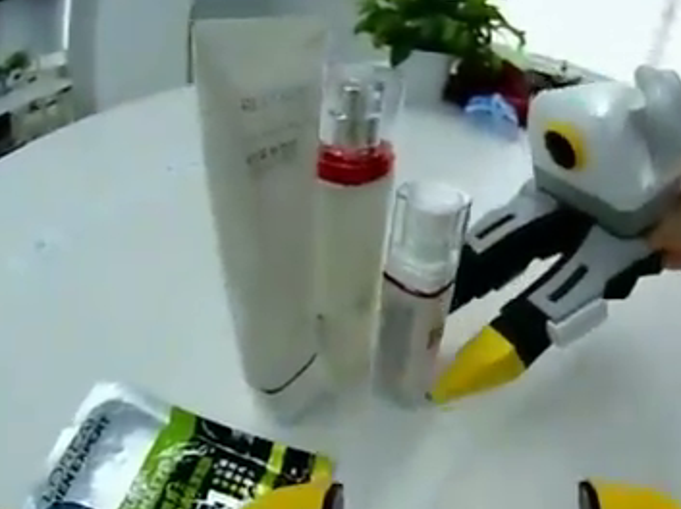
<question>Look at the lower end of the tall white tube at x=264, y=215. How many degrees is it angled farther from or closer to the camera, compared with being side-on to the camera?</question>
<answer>35 deg farther</answer>
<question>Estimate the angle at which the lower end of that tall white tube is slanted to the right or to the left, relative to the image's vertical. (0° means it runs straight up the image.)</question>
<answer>5 deg right</answer>
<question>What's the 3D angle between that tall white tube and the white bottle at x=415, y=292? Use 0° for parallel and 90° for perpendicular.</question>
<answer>6 deg</answer>
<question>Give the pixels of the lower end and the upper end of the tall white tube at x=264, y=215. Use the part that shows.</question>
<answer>x=297, y=415 and x=262, y=14</answer>
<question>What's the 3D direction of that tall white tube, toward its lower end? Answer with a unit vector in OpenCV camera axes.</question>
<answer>(0.01, 0.84, 0.55)</answer>
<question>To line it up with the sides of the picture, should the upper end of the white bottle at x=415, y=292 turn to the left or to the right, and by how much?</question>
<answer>Turn it 11 deg left</answer>
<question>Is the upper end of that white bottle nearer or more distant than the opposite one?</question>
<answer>Nearer</answer>
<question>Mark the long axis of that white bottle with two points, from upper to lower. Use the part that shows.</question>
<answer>x=437, y=183 and x=396, y=402</answer>
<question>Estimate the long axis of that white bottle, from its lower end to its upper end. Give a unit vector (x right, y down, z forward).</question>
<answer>(0.06, -0.88, -0.48)</answer>
